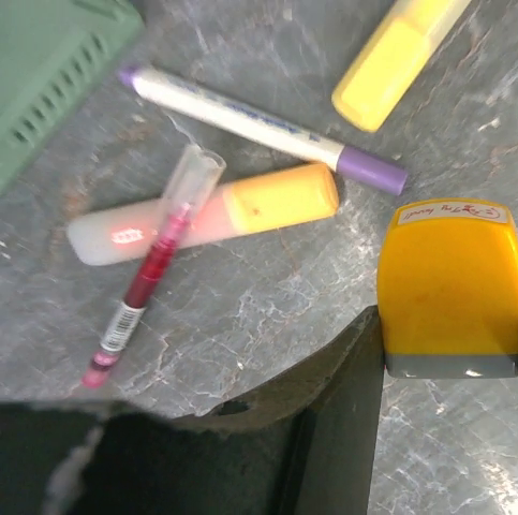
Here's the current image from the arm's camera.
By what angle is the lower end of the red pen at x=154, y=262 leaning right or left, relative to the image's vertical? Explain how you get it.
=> Ends: lower x=91, y=387; upper x=210, y=151
Result: 27 degrees left.
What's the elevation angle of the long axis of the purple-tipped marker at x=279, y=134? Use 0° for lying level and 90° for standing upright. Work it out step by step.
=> Ends: right x=405, y=183; left x=119, y=72
Axis, left to right (right, down, forward): (0.91, 0.34, -0.22)
Up: (-0.32, 0.28, -0.91)
Result: 0 degrees.
